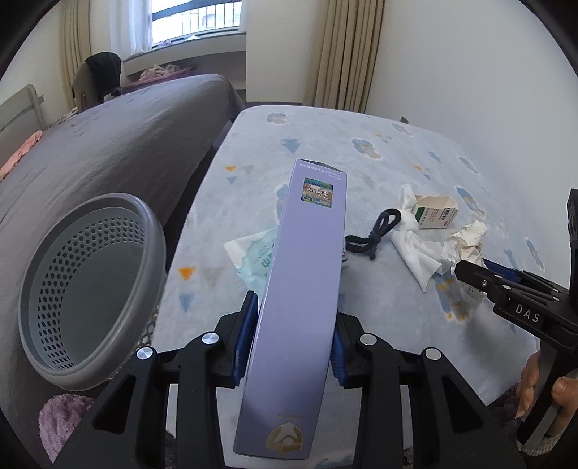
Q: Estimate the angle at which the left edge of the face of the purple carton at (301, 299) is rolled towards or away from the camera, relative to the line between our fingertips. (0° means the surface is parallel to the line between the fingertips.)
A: 9 degrees towards the camera.
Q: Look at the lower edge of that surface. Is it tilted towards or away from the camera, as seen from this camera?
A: Towards the camera.
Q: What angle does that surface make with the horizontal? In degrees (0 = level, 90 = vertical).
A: 15 degrees.
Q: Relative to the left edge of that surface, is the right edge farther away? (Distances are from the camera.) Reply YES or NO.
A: YES
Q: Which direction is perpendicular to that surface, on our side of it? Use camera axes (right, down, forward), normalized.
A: [0.17, -0.45, -0.88]
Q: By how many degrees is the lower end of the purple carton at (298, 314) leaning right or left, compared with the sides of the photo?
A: 10 degrees left.
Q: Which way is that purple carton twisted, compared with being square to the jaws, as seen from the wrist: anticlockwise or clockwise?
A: Clockwise.
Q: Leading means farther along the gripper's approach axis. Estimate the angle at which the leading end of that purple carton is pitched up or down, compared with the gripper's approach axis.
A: 48 degrees up.
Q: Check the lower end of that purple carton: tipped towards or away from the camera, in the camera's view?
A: Towards the camera.
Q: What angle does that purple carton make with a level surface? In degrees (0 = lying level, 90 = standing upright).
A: 12 degrees.
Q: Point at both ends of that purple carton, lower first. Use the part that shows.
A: (269, 460) and (321, 162)
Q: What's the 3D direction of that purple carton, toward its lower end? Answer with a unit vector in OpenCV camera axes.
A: [-0.18, 0.86, -0.48]
